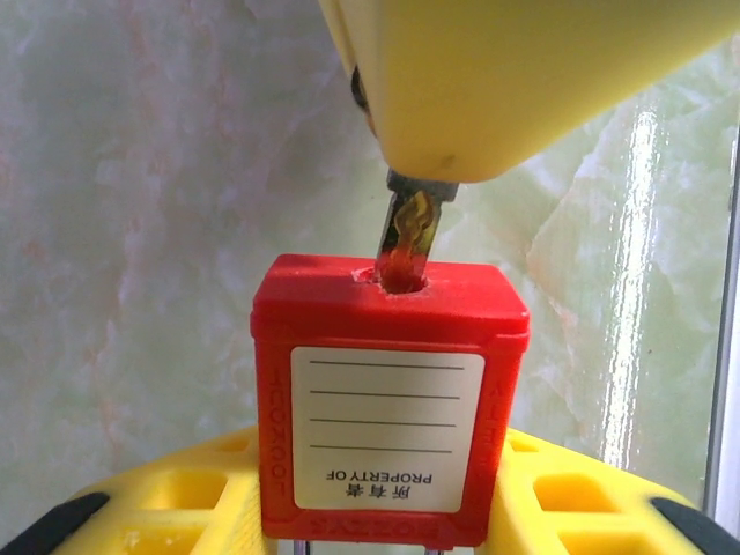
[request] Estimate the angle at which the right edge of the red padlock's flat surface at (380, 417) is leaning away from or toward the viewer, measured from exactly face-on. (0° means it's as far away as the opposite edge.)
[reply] 2° away from the viewer
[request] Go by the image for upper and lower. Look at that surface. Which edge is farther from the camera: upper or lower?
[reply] The lower edge
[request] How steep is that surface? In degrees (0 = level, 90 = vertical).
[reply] 27°
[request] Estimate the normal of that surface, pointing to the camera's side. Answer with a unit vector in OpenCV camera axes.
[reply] (0.01, 0.37, -0.93)
